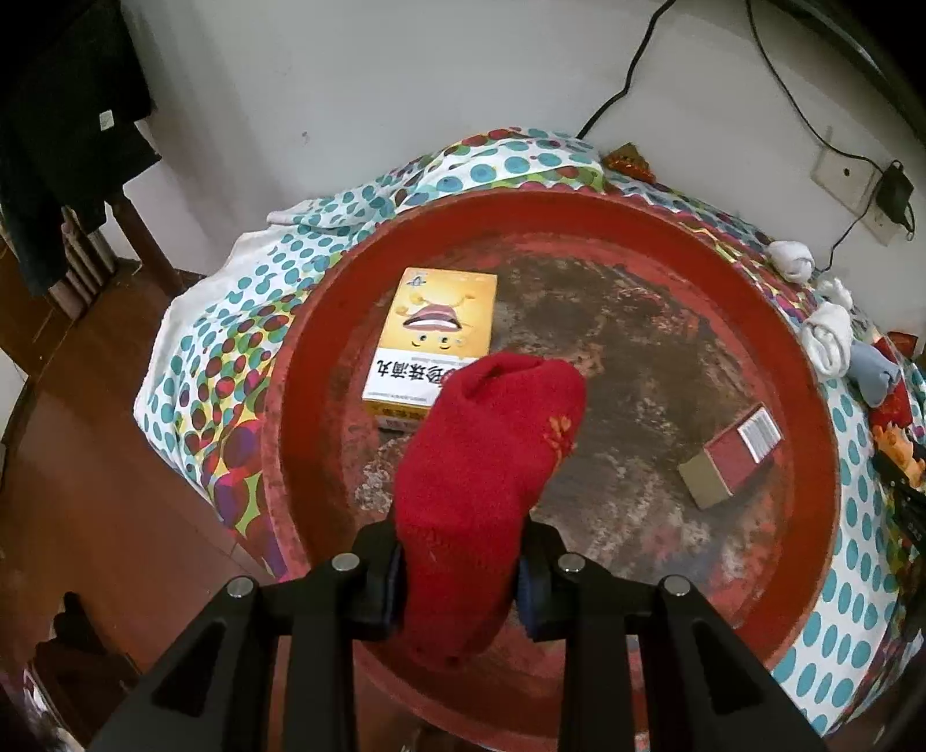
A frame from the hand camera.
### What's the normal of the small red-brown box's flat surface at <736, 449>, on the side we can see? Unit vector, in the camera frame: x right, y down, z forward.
x=-0.01, y=-0.54, z=-0.84

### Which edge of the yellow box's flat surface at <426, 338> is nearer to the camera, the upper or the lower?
Lower.

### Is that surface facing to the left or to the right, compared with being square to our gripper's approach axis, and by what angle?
1° left.

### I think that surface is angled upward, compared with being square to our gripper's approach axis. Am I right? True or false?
True.

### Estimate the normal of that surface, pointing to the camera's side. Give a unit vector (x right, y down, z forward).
x=0.02, y=-0.53, z=-0.85

